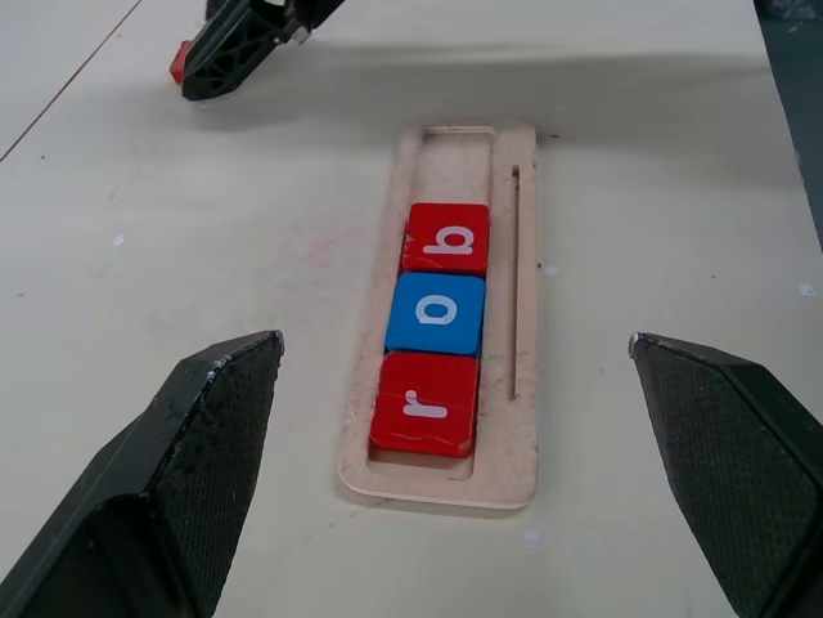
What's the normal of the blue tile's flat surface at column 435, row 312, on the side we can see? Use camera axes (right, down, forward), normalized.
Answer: (-0.13, -0.53, -0.84)
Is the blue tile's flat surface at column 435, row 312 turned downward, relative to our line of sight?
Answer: nope
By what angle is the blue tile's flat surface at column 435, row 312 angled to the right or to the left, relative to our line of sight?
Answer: left by 6°
